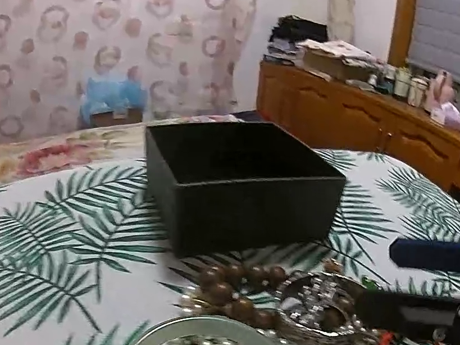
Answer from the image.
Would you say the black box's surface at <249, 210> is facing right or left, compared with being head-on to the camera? Right.
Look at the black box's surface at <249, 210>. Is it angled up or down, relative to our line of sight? Down.
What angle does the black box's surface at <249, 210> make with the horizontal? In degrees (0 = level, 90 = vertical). 89°.
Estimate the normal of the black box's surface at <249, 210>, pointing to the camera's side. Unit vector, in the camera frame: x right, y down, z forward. x=0.35, y=0.44, z=-0.83
